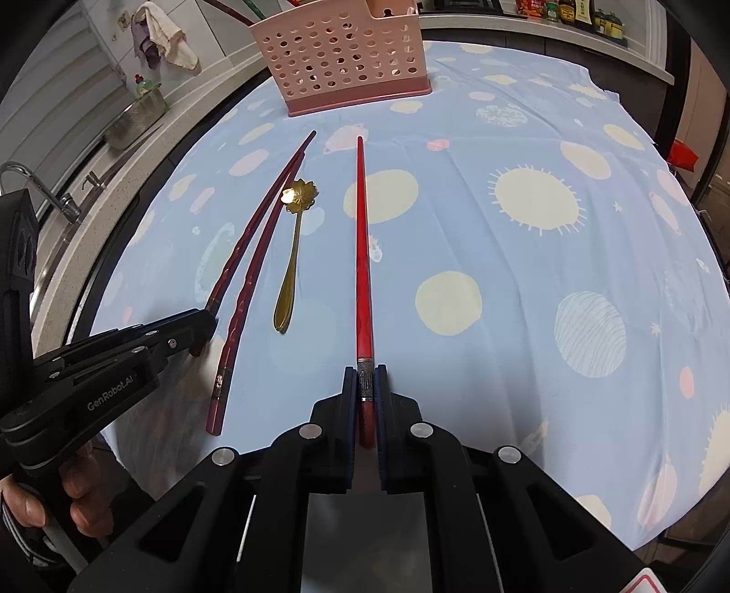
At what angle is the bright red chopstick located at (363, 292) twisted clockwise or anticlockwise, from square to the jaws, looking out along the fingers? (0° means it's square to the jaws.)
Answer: 2° anticlockwise
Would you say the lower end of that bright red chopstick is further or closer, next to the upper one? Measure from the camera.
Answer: closer
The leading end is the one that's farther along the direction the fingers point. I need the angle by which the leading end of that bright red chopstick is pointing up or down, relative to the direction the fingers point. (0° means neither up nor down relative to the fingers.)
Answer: 46° up
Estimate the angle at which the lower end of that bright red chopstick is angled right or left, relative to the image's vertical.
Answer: 1° right
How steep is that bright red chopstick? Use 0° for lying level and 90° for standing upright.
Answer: 1°
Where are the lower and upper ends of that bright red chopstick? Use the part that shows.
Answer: (367, 447) and (360, 137)
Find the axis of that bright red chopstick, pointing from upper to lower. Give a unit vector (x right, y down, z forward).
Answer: [0.02, 0.86, -0.52]
